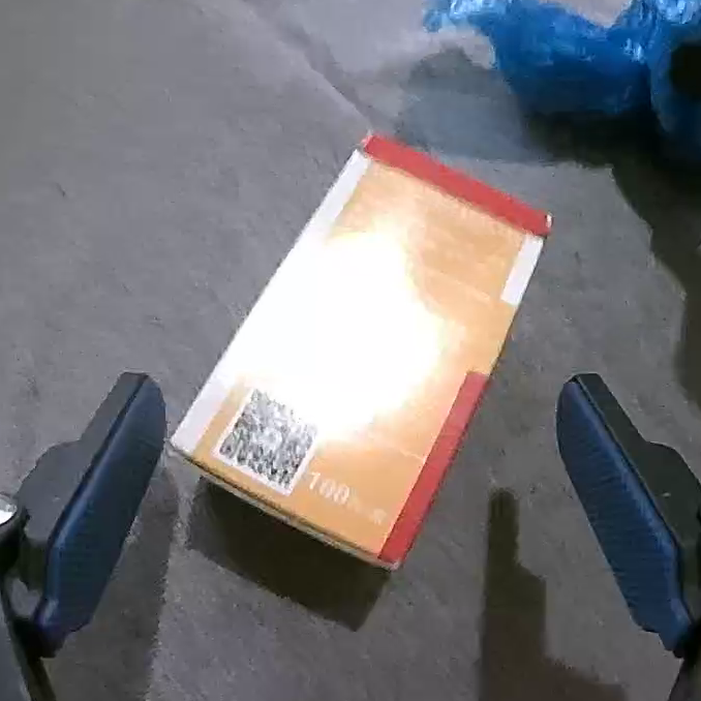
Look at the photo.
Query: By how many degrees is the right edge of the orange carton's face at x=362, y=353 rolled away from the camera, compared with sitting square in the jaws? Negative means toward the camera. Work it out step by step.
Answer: Normal (right, down, forward): [0.09, -0.30, -0.95]
Line between the fingertips: [1.00, 0.00, 0.01]
Result: 5
